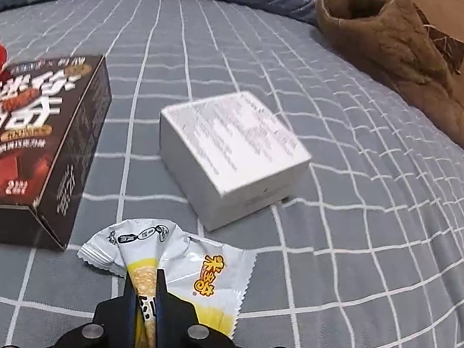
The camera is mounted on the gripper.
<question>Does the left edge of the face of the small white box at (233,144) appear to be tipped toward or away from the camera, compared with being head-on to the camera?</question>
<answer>toward</answer>
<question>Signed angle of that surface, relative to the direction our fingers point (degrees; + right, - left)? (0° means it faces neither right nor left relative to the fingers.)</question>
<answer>-3</answer>
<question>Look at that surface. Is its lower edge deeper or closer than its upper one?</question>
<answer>closer</answer>
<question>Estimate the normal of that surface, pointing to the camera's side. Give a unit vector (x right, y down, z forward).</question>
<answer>[0.22, -0.62, -0.75]</answer>
